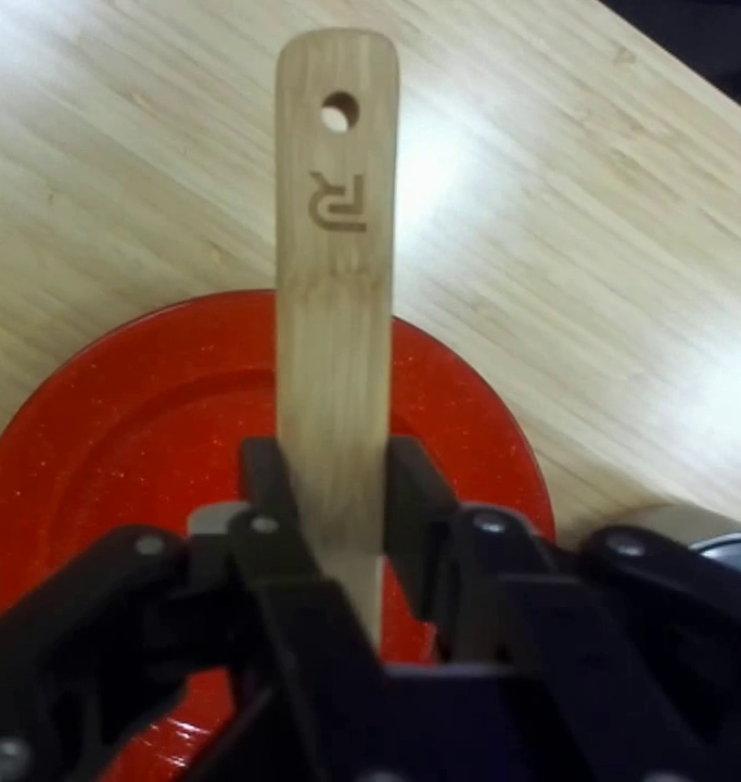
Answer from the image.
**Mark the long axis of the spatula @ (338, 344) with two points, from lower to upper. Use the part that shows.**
(344, 647) and (332, 27)

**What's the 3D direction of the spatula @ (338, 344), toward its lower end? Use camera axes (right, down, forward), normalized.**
(0.01, 0.98, 0.18)

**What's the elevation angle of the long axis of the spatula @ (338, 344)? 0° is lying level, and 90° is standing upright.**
0°

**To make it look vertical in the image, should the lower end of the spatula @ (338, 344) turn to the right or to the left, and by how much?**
turn it left by 1°

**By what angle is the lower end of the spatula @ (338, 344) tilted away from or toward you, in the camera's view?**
away by 8°

